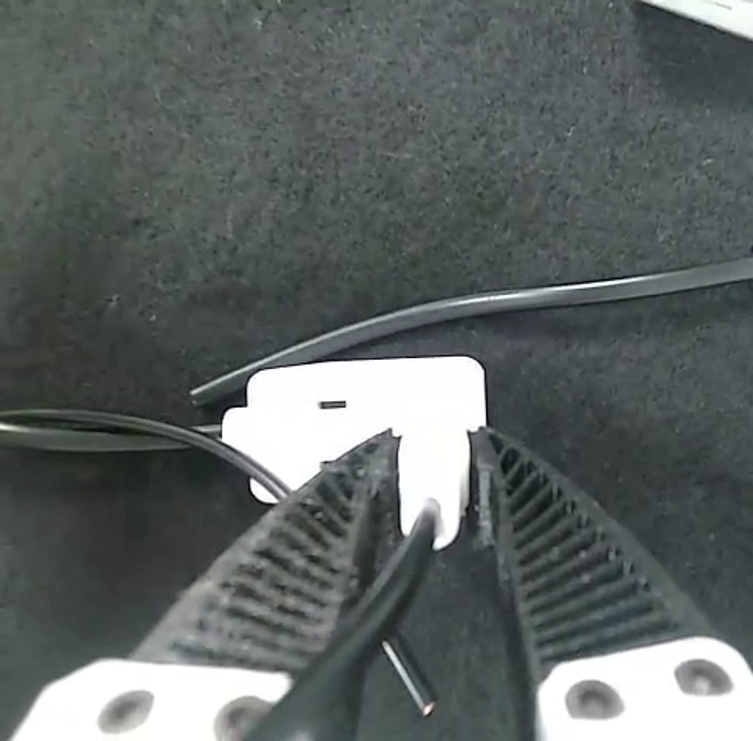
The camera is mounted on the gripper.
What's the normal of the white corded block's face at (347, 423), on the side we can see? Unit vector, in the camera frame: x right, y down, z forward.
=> [-0.21, -0.16, -0.97]
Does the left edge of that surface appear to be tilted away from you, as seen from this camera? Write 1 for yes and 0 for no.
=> 1
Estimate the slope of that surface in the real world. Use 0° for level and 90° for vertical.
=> 7°.
